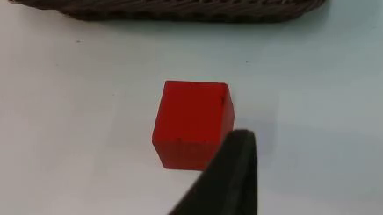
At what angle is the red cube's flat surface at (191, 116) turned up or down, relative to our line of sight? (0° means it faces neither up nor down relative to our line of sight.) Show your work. Normal (right, down, forward): x=-0.20, y=-0.48, z=-0.86
Result: 28 deg up
